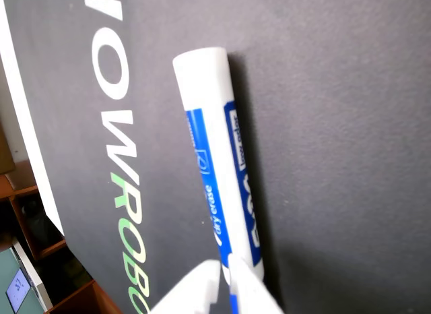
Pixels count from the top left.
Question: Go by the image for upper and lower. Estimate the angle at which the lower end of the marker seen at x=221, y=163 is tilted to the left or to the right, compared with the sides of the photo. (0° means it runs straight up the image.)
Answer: 12° right.

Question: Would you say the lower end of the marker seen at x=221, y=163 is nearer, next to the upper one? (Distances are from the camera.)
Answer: No.

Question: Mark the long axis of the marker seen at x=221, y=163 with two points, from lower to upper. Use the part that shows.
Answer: x=246, y=282 and x=198, y=49

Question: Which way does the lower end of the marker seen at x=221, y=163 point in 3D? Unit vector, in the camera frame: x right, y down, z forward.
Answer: (0.20, 0.95, 0.22)

